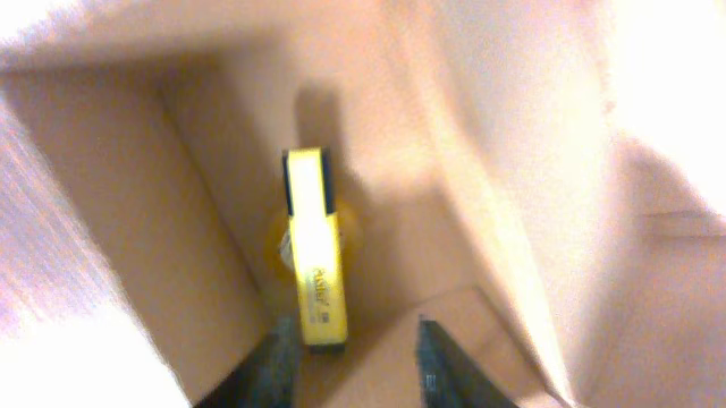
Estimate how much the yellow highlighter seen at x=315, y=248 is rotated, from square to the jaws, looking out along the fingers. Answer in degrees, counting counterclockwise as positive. 4
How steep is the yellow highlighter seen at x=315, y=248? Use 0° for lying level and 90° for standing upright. 0°
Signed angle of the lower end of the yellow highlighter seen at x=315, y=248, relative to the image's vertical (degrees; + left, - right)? -6
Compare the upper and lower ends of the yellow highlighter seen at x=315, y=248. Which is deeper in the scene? lower
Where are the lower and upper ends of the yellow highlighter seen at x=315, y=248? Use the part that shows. x=327, y=352 and x=305, y=148
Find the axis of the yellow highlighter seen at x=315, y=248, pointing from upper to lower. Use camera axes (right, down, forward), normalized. (0.07, 0.97, 0.25)
